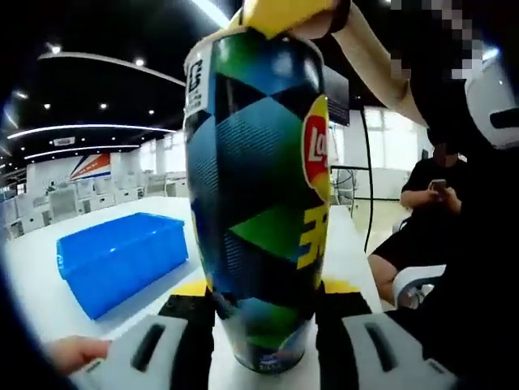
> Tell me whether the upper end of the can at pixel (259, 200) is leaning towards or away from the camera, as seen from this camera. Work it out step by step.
Ends: upper (251, 26); lower (272, 373)
Axis, lower to upper (right, down, forward): x=-0.06, y=-0.98, z=-0.20
Result: towards the camera
